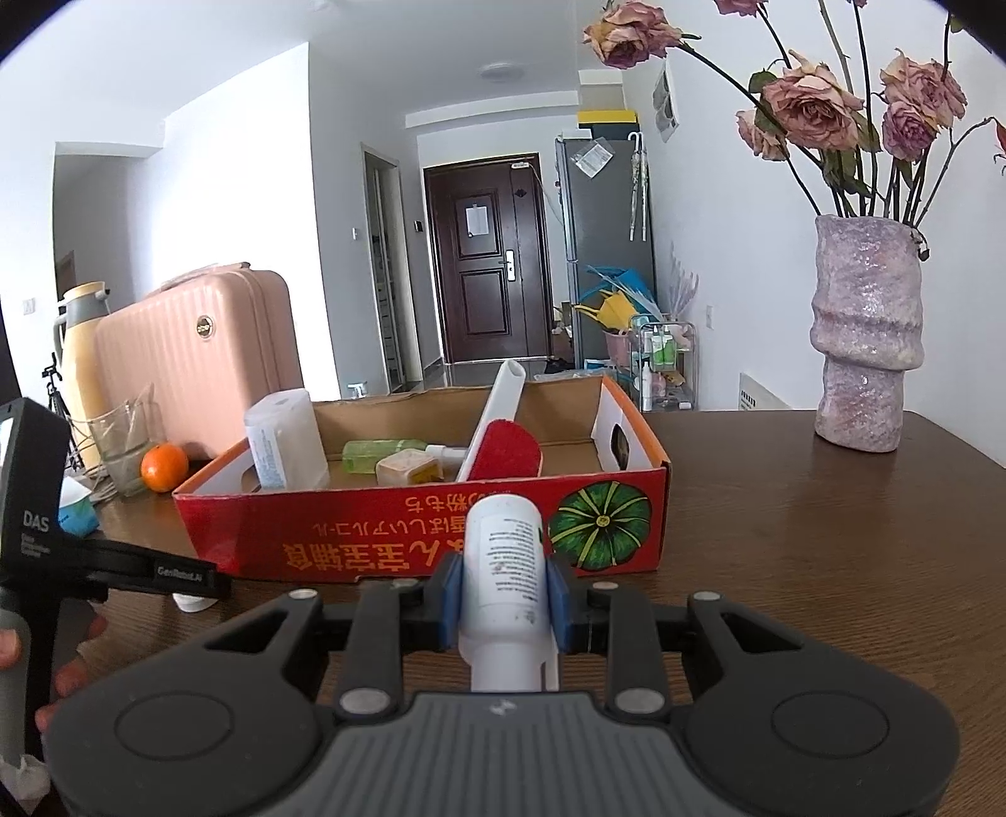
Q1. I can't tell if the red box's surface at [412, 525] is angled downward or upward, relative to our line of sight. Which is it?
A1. Downward.

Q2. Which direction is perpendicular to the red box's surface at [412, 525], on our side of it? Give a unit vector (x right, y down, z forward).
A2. [-0.04, 0.33, -0.94]

